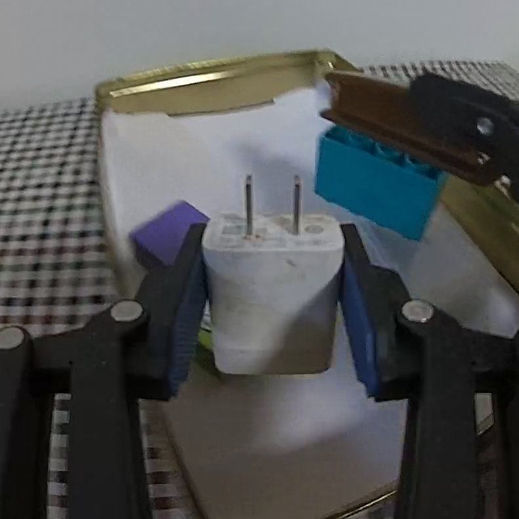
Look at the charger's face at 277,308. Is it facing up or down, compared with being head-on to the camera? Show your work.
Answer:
Normal (right, down, forward): [-0.07, 0.53, -0.84]
Result: down
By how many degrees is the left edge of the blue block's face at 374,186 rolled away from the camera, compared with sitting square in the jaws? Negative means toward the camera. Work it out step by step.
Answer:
Normal (right, down, forward): [-0.56, 0.59, -0.58]
Line between the fingertips: [1.00, 0.01, -0.03]
Result: 33
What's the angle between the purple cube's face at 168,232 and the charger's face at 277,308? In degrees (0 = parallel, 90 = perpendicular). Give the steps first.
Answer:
Normal (right, down, forward): [0.05, -0.59, -0.80]
Other normal: [-0.07, 0.53, -0.84]
Result: 69 deg
